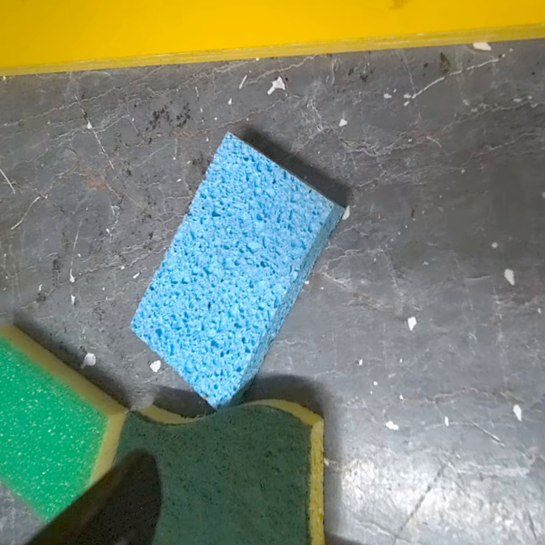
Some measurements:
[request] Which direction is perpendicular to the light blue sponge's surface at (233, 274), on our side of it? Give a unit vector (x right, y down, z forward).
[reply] x=-0.49, y=0.02, z=-0.87
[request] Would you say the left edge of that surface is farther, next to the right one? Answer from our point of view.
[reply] yes
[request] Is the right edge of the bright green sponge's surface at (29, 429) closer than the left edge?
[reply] yes
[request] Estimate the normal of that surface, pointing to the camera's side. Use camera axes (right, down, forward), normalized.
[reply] x=-0.47, y=0.02, z=-0.88
